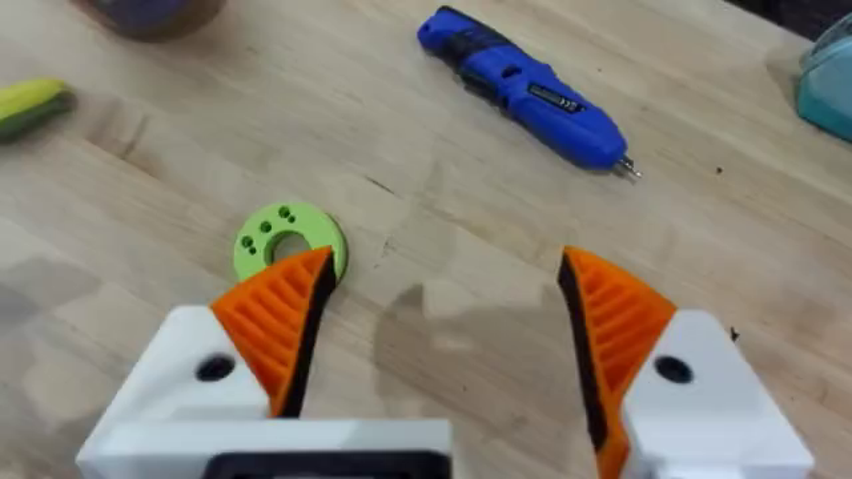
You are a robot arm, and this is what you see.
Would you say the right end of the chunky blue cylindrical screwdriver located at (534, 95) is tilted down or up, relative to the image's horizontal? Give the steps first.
Ends: right (637, 178); left (429, 13)
Result: down
